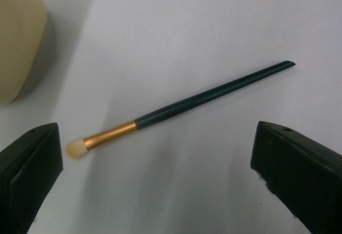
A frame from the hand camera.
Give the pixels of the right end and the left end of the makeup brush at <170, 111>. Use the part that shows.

<293, 61> and <67, 152>

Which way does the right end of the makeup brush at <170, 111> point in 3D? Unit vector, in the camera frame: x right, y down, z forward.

(0.92, -0.37, 0.13)

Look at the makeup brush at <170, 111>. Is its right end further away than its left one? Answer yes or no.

Yes.

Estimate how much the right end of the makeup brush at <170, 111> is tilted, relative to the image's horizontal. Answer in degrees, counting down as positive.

-22

